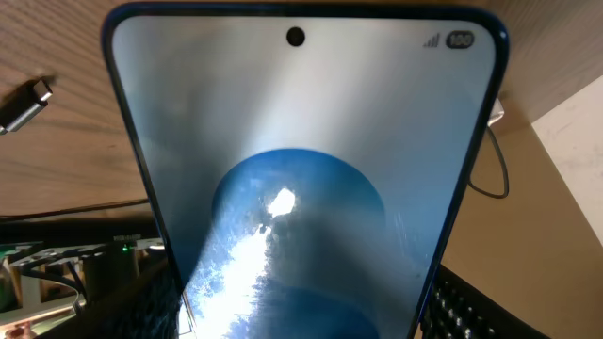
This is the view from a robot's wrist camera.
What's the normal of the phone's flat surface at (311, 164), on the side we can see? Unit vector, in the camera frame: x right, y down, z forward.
x=-0.07, y=0.46, z=-0.89
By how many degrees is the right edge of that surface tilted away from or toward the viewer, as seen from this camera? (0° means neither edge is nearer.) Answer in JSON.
{"direction": "toward", "degrees": 2}
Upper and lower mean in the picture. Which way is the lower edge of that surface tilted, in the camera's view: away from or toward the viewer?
Away.
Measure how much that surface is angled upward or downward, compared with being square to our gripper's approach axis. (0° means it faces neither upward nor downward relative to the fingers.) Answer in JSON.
{"direction": "down", "degrees": 1}
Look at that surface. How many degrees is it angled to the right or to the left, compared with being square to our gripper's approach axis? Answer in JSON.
{"direction": "left", "degrees": 3}
